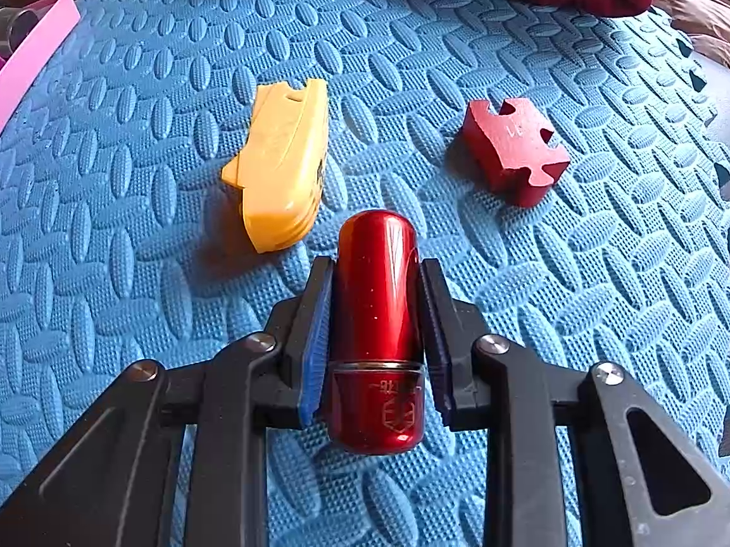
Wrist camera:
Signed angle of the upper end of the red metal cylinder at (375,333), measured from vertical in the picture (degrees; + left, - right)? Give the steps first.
Ends: upper (377,210); lower (373,454)
Result: -1
